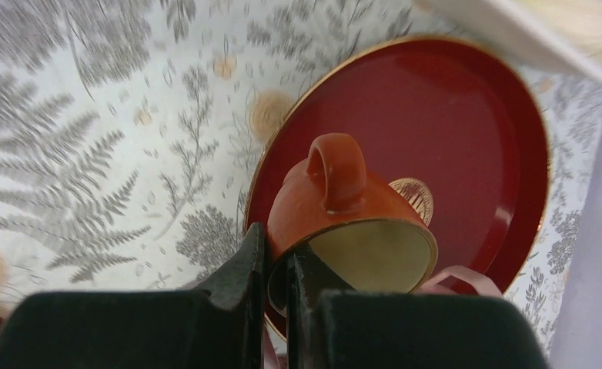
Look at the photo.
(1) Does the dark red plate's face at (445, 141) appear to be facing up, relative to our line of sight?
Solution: no
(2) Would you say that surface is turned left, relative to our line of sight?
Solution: no
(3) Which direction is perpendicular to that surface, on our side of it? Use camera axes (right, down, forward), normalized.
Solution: x=0.33, y=0.25, z=-0.91
